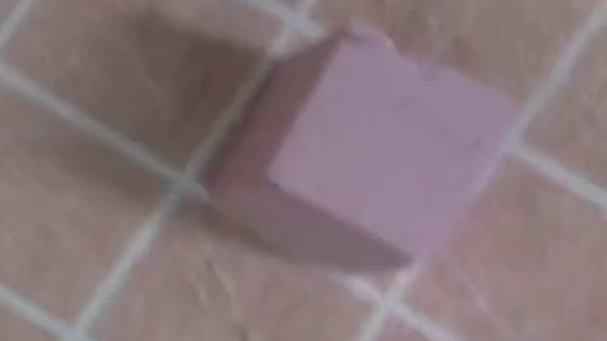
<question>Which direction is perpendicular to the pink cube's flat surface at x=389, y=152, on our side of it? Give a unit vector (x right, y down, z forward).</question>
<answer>(0.35, -0.14, -0.93)</answer>
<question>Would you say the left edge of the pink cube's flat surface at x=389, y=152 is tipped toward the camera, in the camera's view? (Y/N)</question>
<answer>Y</answer>
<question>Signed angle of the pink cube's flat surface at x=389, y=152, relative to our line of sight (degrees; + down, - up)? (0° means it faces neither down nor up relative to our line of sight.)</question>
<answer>-9</answer>
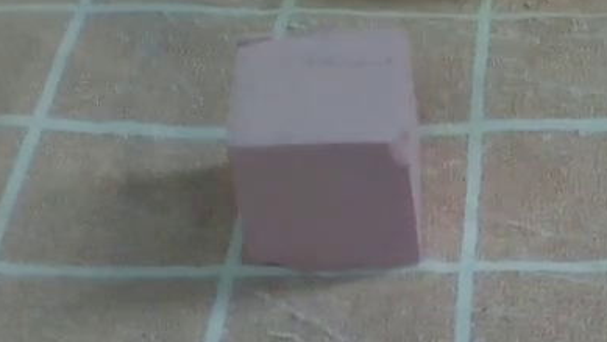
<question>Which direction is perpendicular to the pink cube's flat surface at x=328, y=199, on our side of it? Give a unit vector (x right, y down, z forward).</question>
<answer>(-0.11, 0.70, -0.70)</answer>
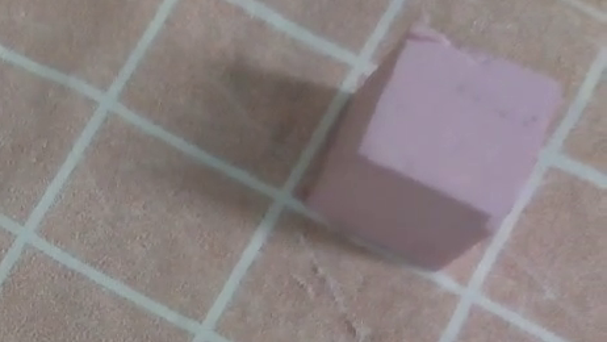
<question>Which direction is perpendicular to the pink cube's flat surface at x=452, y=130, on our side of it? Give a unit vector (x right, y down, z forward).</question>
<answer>(0.32, -0.40, -0.86)</answer>
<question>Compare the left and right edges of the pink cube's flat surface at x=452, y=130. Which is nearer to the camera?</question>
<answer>Left</answer>
